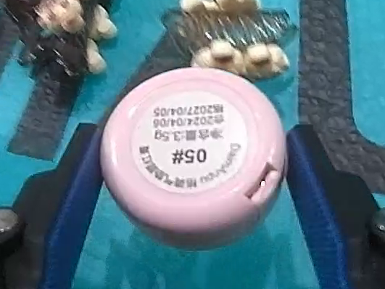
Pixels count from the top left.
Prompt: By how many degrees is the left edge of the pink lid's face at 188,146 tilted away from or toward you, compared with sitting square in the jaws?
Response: 6 deg away from me.

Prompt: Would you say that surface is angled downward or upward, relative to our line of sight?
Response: Upward.

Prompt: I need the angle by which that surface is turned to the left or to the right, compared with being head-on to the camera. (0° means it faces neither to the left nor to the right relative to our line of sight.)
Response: 6 deg to the left.

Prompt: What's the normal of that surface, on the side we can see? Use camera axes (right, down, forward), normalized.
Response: (-0.10, -0.36, -0.93)

